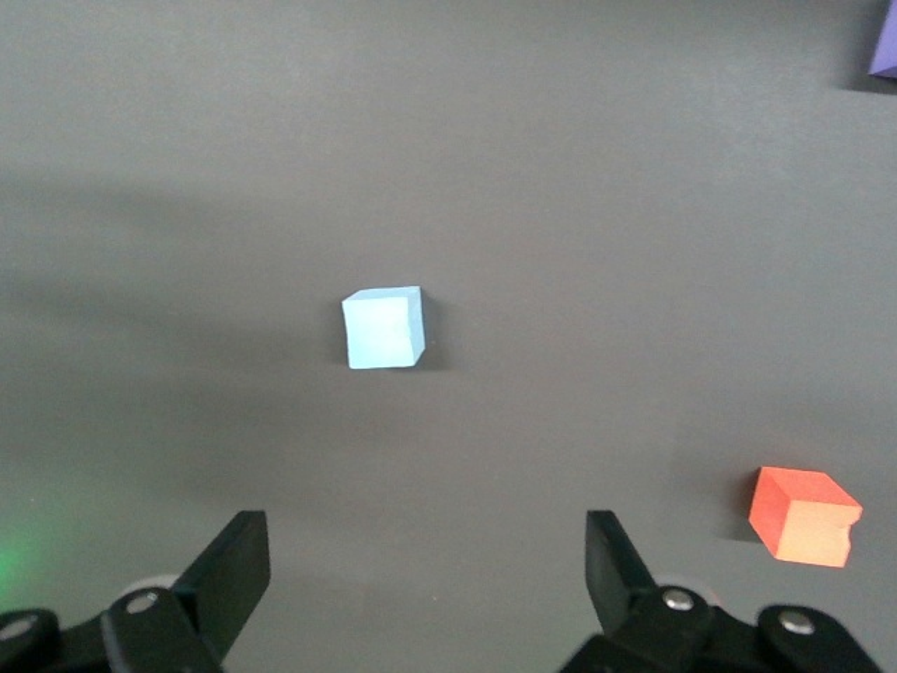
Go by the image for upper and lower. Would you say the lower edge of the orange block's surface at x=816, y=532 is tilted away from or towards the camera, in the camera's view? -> Away from the camera.
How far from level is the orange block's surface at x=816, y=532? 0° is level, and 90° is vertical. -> 1 degree.
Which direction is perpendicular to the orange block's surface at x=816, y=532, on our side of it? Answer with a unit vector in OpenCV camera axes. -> [-0.08, 0.23, -0.97]
